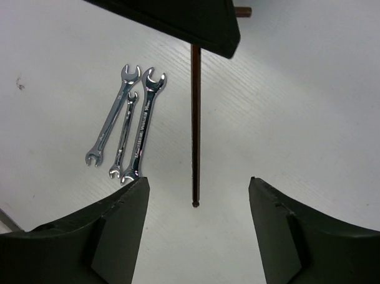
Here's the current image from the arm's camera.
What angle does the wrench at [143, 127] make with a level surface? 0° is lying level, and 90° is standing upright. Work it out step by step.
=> Ends: lower [129, 185]; upper [157, 68]
Axis, upper to lower (right, down, forward): (-0.22, 0.97, -0.05)
Up: (-0.13, -0.08, -0.99)
Result: 0°
